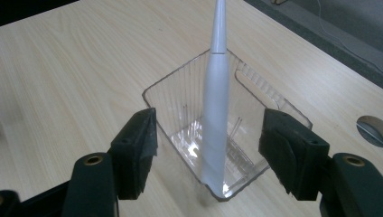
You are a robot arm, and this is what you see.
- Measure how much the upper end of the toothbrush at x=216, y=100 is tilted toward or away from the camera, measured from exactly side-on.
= Toward the camera by 9 deg.
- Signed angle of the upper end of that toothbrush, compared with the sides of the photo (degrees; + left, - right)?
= -2
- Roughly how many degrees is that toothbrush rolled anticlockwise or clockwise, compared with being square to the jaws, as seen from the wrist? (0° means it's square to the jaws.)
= Clockwise by 1 deg.
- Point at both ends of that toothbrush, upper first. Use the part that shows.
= x=220, y=0 and x=212, y=195
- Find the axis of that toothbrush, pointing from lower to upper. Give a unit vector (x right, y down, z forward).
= (0.02, -0.99, -0.17)
